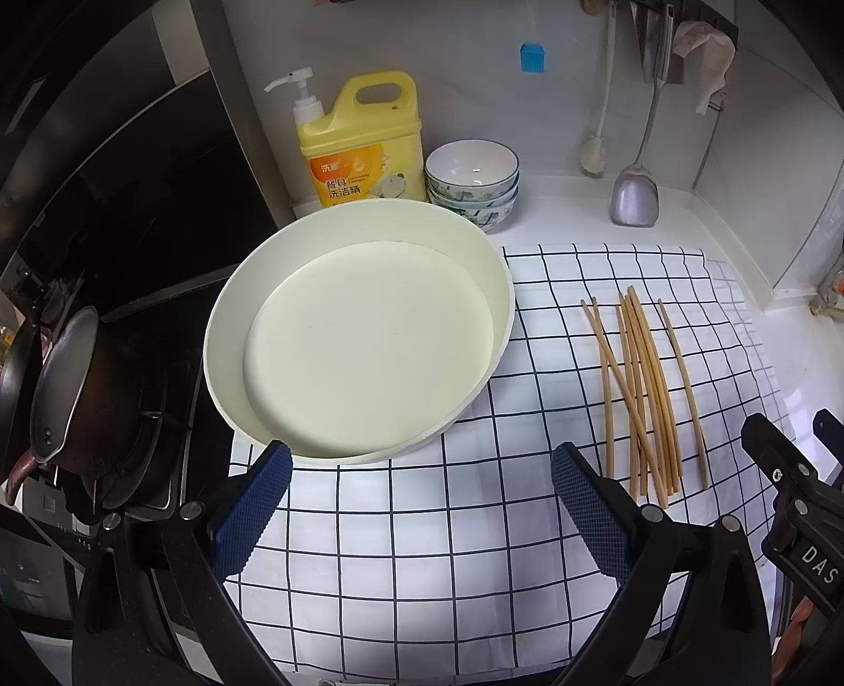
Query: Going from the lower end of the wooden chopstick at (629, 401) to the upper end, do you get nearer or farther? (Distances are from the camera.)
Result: farther
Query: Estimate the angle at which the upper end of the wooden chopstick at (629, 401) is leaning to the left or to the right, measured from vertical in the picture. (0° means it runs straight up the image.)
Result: to the left by 22 deg
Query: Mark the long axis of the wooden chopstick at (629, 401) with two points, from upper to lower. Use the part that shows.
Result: (580, 300) and (665, 507)
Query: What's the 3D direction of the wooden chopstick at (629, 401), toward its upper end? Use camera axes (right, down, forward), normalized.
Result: x=-0.18, y=-0.82, z=0.54
